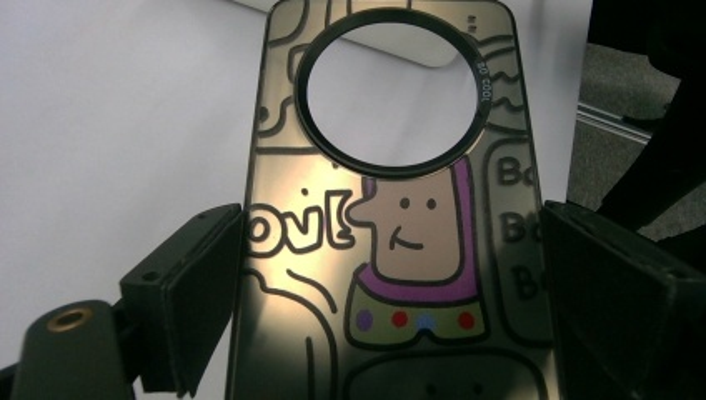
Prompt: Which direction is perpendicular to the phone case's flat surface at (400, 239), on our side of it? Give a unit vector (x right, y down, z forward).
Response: (-0.01, -0.32, -0.95)

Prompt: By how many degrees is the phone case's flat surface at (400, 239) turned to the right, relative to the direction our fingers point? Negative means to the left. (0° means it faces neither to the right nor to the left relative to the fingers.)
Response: -1

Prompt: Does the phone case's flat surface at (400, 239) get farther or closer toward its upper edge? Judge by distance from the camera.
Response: Farther.

